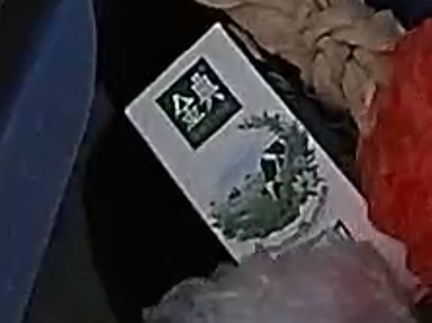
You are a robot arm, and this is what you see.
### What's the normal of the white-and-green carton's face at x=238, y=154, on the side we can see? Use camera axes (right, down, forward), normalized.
(-0.41, -0.07, -0.91)

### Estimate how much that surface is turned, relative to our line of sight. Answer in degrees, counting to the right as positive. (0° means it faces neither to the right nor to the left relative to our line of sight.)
-23

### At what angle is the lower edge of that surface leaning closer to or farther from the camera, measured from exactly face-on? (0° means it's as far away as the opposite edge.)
5 degrees closer to the camera

